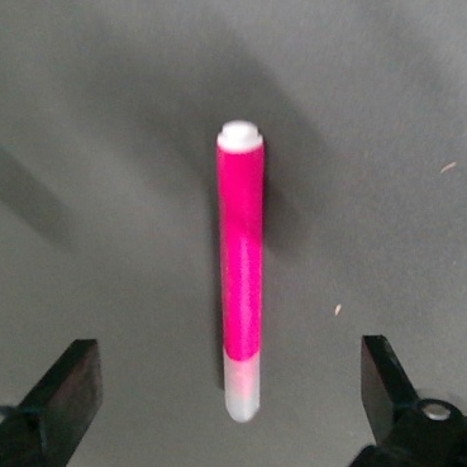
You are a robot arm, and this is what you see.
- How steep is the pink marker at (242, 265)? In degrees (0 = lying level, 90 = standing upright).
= 1 deg
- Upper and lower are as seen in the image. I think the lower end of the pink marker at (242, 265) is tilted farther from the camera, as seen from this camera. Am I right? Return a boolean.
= True
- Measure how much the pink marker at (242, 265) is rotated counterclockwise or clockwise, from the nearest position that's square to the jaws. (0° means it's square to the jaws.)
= Clockwise by 3 deg
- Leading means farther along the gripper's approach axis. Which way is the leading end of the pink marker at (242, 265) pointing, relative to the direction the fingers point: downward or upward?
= Downward
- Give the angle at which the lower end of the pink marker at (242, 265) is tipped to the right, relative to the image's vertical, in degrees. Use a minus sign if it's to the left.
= -1
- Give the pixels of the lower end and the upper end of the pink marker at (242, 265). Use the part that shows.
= (239, 422) and (245, 122)
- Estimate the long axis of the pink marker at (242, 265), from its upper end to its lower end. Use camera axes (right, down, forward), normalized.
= x=0.00, y=0.85, z=0.53
